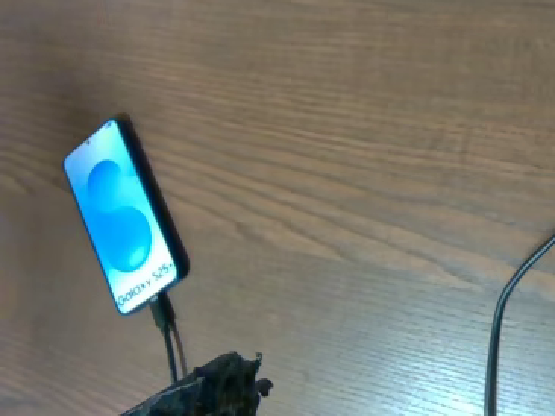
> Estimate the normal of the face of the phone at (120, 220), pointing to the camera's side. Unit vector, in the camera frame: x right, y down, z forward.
x=-0.63, y=-0.03, z=-0.78
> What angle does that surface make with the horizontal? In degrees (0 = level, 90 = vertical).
1 deg
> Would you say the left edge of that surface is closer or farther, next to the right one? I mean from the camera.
farther
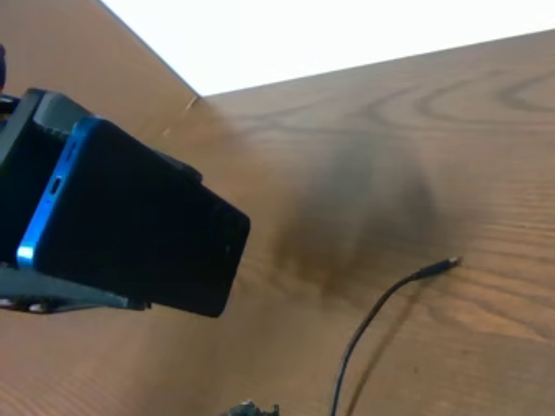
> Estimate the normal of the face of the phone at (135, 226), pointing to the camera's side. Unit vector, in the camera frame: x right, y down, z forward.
x=0.86, y=0.13, z=-0.49
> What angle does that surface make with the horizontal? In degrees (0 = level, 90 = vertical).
64 deg
